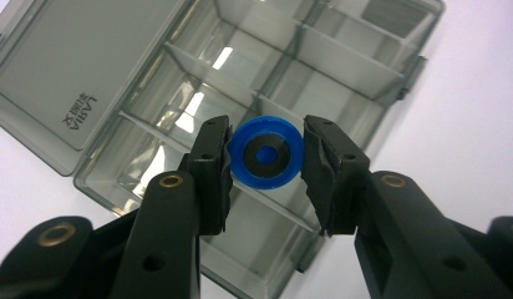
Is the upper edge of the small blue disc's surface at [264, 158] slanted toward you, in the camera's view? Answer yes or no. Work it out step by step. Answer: Normal (right, down, forward): (0.08, 0.18, -0.98)
Result: Yes.
